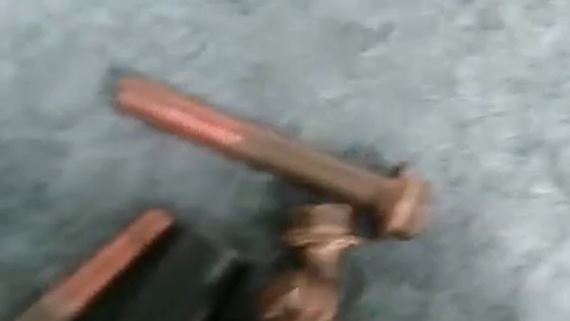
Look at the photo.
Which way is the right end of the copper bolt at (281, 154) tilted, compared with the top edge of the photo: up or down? Down
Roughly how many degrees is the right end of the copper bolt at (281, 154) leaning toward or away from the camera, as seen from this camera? 0°
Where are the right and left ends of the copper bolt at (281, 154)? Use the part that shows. (429, 214) and (115, 87)
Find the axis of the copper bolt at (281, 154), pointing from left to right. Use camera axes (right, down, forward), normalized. x=0.93, y=0.36, z=0.00
